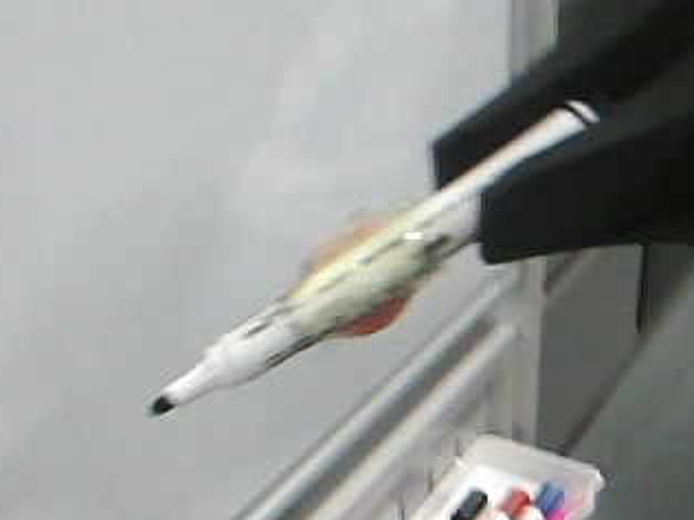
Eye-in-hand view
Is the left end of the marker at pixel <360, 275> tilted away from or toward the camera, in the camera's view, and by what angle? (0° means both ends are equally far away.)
4° toward
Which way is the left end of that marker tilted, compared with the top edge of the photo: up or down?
down
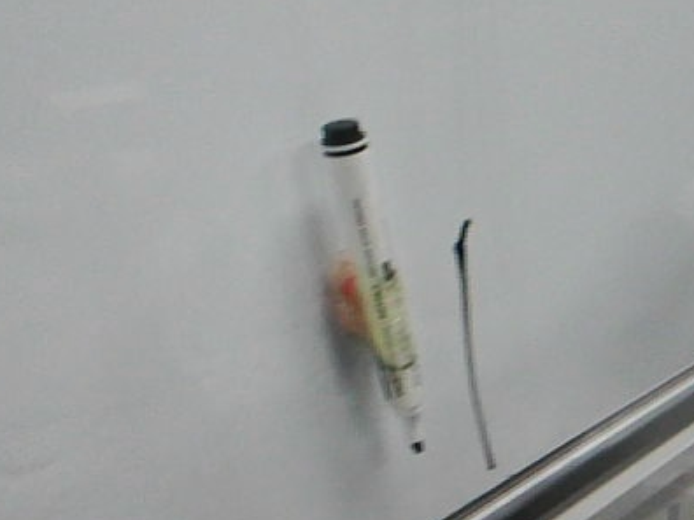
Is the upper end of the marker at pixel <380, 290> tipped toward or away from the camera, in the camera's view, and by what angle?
25° toward
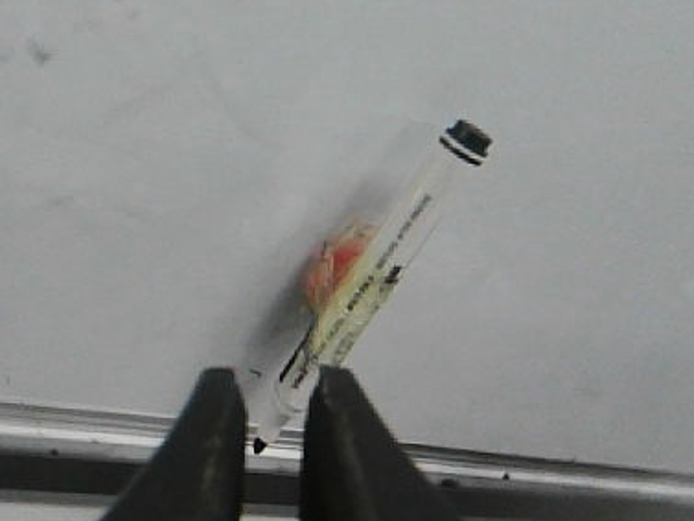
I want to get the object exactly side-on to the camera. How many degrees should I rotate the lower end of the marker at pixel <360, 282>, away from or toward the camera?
turn it 20° toward the camera
